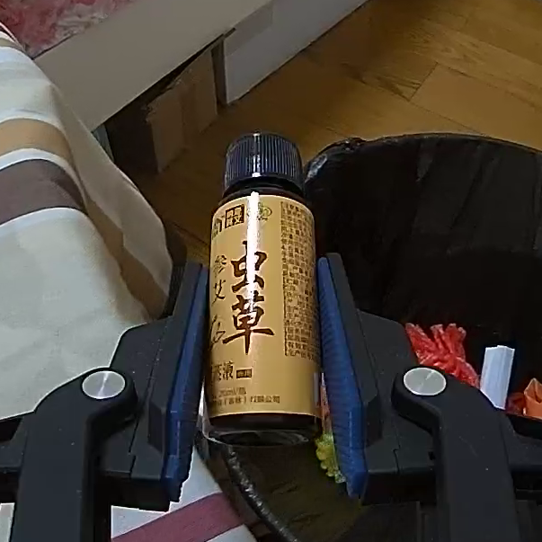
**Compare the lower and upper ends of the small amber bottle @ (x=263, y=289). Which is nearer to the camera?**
The lower end

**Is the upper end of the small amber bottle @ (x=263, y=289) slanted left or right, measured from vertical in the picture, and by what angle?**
0 deg

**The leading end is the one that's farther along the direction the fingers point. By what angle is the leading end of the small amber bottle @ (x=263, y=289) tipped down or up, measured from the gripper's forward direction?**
35 deg up

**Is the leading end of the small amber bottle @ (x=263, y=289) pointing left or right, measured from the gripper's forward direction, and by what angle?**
0 deg

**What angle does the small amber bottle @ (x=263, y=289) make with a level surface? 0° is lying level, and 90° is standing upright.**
6 deg

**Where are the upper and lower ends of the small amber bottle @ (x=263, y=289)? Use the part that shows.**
(x=262, y=133) and (x=264, y=444)

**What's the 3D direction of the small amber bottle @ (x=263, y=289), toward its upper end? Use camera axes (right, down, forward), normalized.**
[-0.01, -0.89, 0.45]

